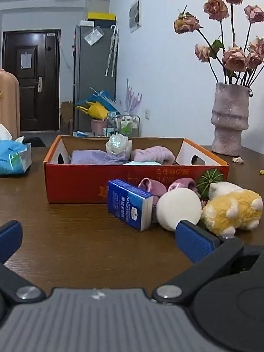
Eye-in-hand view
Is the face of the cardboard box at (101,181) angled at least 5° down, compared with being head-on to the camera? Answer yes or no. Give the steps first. Normal (right, down, forward): [0.17, 0.43, -0.89]
Result: yes
